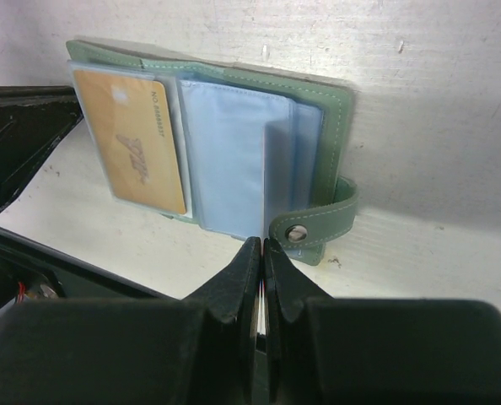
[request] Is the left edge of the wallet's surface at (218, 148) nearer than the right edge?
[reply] nope
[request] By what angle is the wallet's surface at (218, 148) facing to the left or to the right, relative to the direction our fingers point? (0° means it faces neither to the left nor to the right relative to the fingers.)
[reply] 21° left
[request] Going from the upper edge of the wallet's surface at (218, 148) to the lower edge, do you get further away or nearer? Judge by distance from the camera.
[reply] further away
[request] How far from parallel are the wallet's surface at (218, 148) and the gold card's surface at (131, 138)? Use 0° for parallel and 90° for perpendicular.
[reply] 1°
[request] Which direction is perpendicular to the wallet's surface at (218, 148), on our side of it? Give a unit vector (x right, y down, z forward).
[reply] x=-0.39, y=0.58, z=-0.72
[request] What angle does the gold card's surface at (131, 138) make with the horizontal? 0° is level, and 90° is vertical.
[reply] 4°
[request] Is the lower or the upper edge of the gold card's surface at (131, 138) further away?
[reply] lower
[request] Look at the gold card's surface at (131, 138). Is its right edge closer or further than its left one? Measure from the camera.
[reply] closer
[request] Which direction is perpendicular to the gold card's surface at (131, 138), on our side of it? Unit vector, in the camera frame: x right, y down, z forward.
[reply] x=-0.40, y=0.58, z=-0.71
